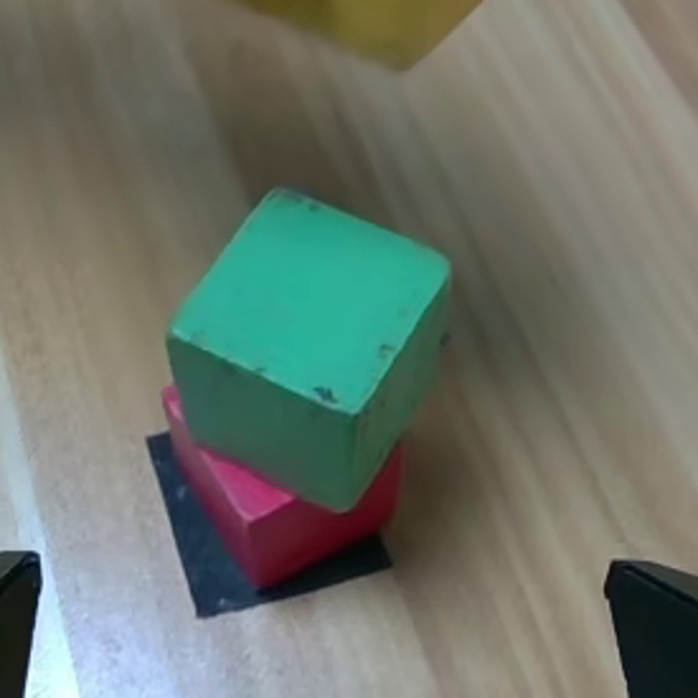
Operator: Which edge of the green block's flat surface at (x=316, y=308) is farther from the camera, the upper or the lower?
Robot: upper
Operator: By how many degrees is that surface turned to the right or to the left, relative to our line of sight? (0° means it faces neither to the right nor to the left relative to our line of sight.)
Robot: left by 2°
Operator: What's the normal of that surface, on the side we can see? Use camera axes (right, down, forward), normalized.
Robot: (0.00, -0.58, -0.82)
